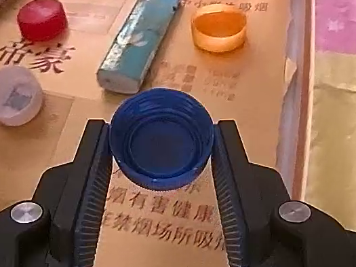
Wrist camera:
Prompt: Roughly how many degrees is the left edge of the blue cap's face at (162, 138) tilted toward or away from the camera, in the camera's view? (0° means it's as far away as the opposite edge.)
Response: away from the camera by 7 degrees

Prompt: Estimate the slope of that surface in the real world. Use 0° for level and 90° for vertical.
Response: 20 degrees

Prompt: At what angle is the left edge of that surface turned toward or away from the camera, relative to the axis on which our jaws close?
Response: away from the camera by 7 degrees

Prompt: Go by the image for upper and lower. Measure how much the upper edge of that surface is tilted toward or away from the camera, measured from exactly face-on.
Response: away from the camera by 11 degrees

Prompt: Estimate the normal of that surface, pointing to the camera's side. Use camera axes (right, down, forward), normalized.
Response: (-0.09, -0.20, -0.98)

